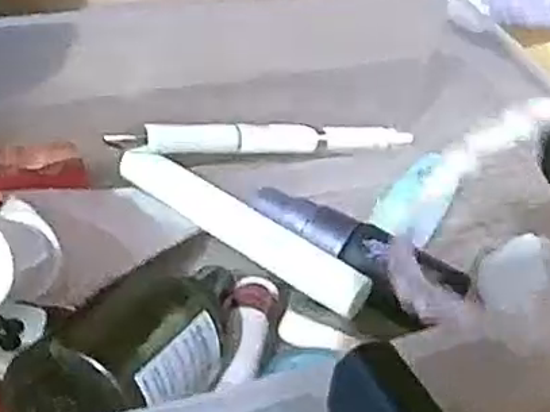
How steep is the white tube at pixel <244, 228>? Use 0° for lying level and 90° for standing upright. 2 degrees
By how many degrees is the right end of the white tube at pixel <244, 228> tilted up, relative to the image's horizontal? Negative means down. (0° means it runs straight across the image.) -33
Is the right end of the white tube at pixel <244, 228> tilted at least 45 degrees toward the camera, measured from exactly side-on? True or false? false
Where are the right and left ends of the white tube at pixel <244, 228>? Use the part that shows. <362, 305> and <124, 152>
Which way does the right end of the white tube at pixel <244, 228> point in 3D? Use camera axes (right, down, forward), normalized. [0.80, 0.49, -0.35]
